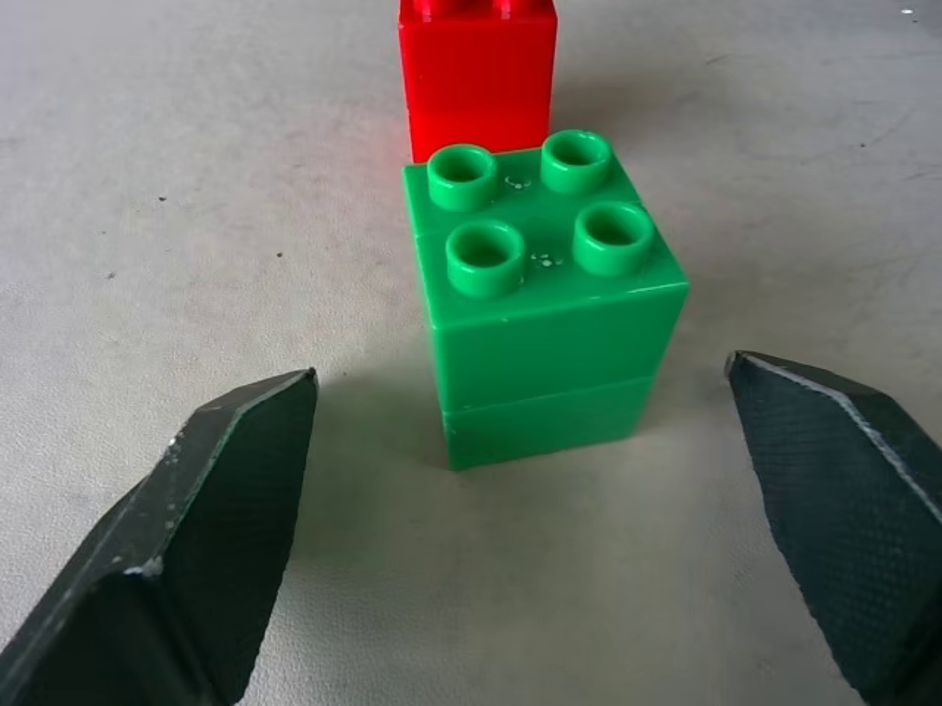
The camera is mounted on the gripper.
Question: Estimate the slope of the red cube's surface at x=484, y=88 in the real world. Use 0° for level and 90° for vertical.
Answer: 85 degrees

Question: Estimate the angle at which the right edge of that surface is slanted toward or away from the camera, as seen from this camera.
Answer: away by 1 degree

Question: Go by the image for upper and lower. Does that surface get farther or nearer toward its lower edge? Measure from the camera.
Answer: farther

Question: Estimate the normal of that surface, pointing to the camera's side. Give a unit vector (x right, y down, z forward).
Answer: (-0.01, 0.86, -0.51)

